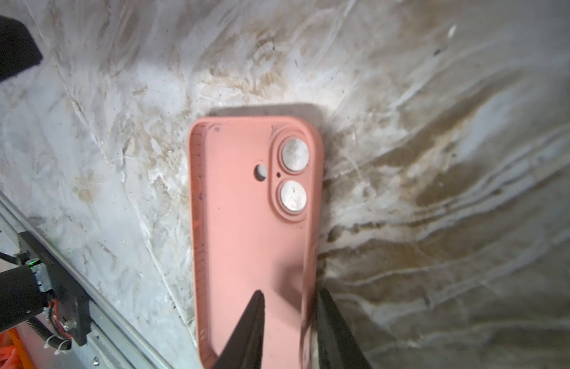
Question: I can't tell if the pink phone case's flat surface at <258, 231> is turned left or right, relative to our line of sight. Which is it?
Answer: Left

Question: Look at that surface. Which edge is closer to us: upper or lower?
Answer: The upper edge

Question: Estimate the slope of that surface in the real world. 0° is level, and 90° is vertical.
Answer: 1 deg

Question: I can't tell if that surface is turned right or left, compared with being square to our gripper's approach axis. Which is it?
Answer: Left

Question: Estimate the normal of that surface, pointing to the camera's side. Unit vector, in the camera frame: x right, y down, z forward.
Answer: x=-0.49, y=0.16, z=-0.85

